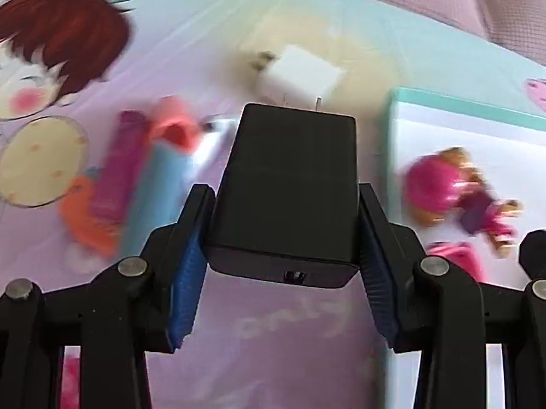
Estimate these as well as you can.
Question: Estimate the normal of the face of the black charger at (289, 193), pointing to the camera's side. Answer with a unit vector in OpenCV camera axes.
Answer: x=0.07, y=-0.42, z=-0.91

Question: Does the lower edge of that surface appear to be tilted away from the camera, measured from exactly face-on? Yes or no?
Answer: no

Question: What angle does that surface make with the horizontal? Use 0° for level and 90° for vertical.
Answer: 5 deg

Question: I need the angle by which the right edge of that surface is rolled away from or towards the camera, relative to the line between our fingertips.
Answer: 4 deg away

